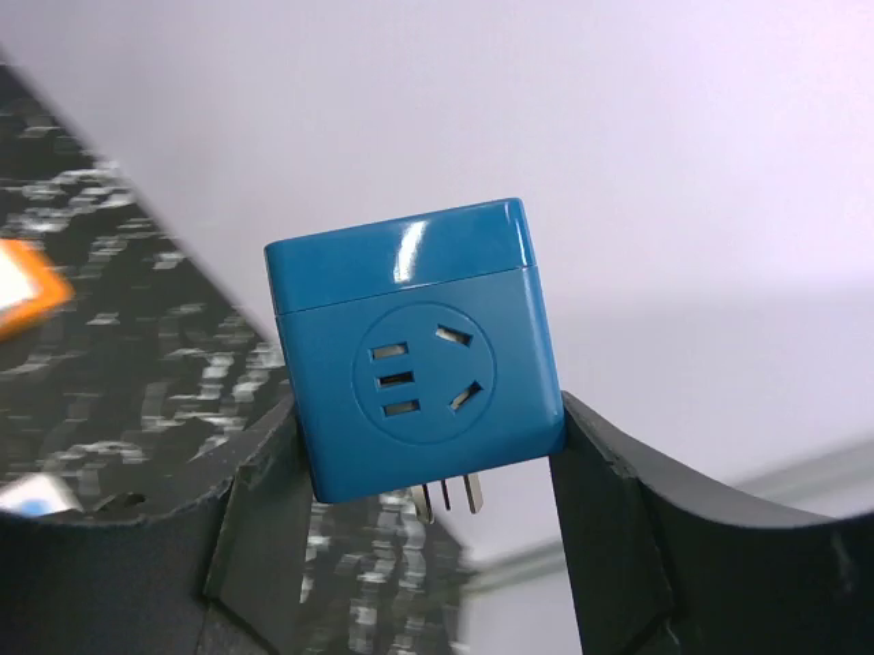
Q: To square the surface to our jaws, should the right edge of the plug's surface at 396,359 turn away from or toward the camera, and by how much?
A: Turn it toward the camera by 5 degrees.
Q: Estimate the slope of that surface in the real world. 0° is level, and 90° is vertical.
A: 65 degrees.
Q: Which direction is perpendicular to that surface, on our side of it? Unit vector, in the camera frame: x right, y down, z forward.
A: [0.08, 0.01, -1.00]
